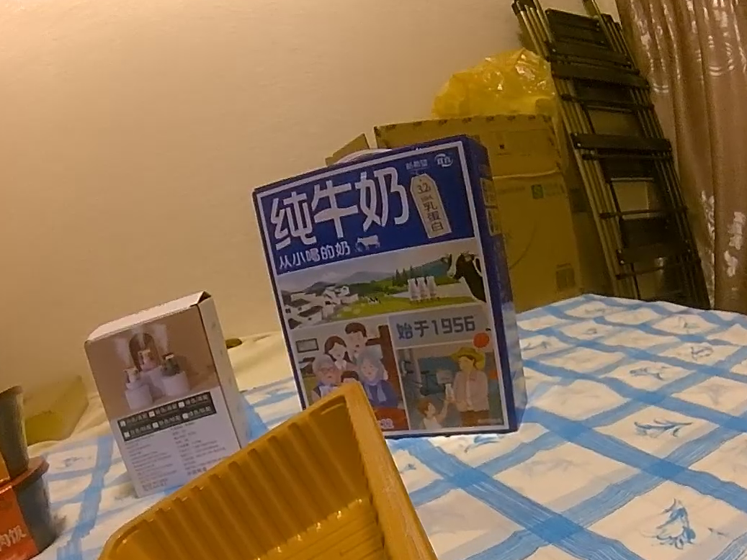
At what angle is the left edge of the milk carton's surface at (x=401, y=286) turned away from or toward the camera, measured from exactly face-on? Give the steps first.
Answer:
Normal (right, down, forward): x=-0.37, y=0.13, z=-0.92
Result: away from the camera by 19 deg
